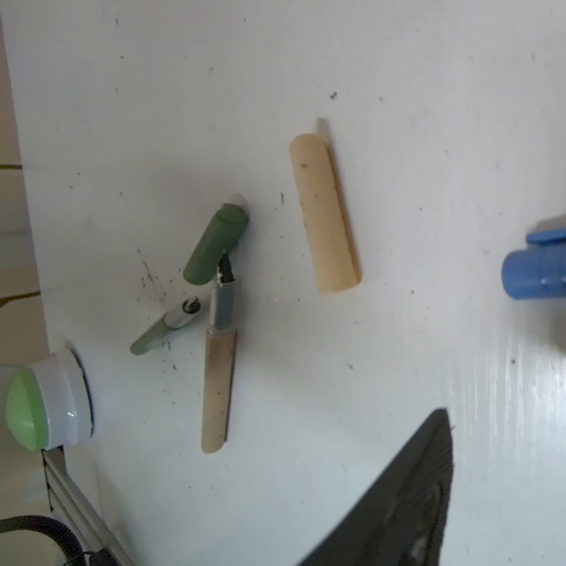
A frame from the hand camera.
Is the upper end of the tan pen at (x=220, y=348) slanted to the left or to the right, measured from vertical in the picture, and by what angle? 3 deg right
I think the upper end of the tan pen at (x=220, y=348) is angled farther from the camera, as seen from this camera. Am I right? no
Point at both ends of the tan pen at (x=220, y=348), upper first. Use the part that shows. (x=225, y=254) and (x=213, y=452)
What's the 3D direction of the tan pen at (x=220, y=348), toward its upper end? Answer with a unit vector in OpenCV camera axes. [0.04, -0.85, -0.53]
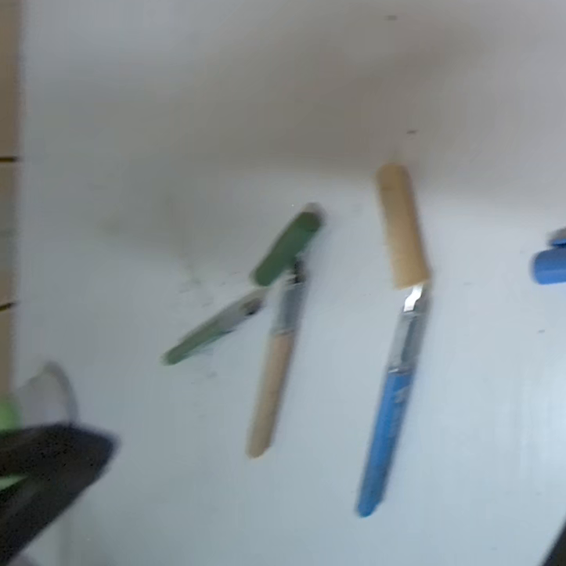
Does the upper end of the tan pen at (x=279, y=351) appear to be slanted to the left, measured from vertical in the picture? no
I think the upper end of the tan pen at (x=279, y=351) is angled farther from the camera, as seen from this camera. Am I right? no
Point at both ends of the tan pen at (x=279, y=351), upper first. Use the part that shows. (x=301, y=258) and (x=255, y=457)
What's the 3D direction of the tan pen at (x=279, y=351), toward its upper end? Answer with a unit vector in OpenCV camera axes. [0.10, -0.86, -0.51]
